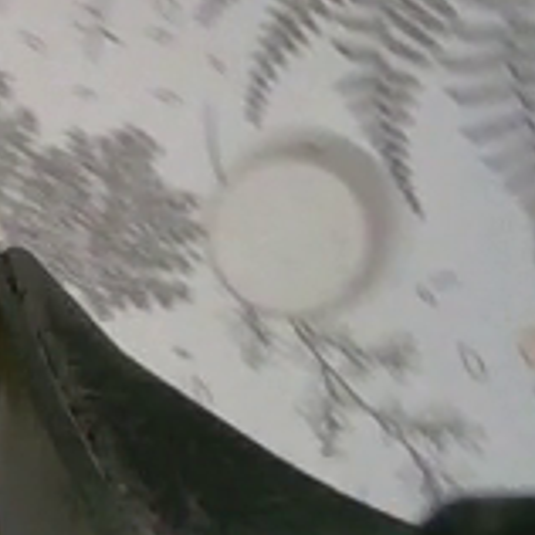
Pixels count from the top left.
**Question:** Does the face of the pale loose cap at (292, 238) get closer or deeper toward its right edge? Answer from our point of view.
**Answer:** closer

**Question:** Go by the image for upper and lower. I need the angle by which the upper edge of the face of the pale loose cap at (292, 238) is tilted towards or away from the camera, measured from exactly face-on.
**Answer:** 4 degrees towards the camera

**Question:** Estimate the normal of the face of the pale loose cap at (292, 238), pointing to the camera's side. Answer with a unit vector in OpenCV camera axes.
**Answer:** [-0.17, 0.09, -0.98]

